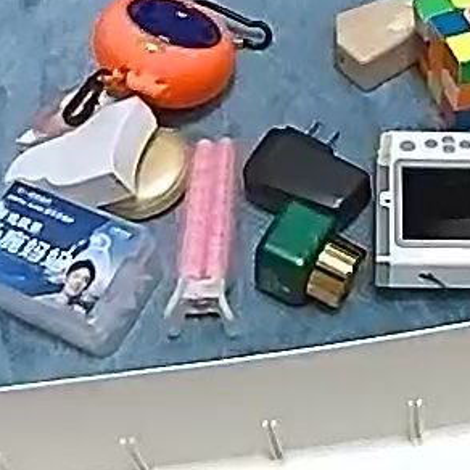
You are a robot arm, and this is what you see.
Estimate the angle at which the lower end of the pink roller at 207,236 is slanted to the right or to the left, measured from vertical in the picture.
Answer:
7 degrees left
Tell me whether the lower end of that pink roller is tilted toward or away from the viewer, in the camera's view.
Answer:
toward
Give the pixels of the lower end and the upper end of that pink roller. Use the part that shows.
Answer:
195,337 and 219,136
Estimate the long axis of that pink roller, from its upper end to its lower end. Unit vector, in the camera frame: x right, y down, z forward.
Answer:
[-0.09, 0.85, -0.52]
